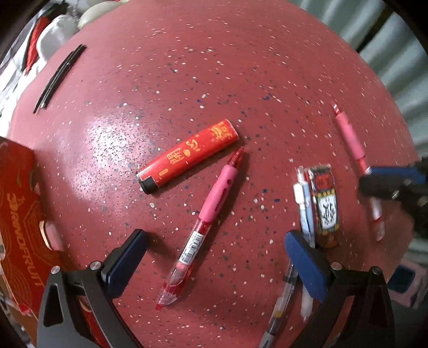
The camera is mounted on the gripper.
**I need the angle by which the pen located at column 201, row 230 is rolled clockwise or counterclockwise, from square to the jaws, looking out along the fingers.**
CW by 27°

